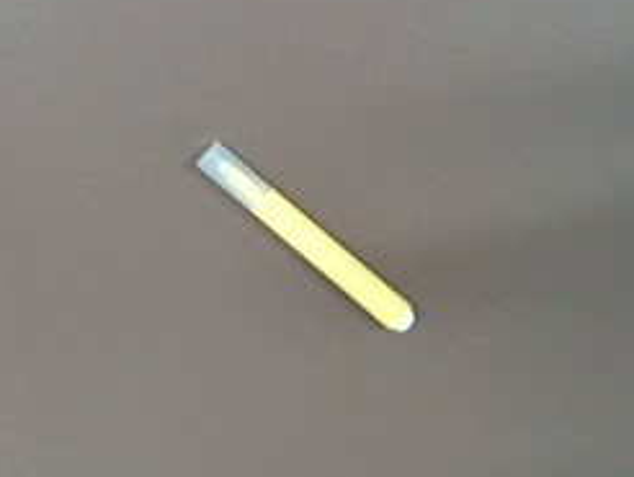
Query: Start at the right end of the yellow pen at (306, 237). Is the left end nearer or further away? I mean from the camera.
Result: nearer
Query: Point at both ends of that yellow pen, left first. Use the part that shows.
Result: (205, 151) and (410, 327)
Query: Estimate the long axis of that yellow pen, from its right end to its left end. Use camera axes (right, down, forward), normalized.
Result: x=-0.72, y=-0.63, z=-0.29
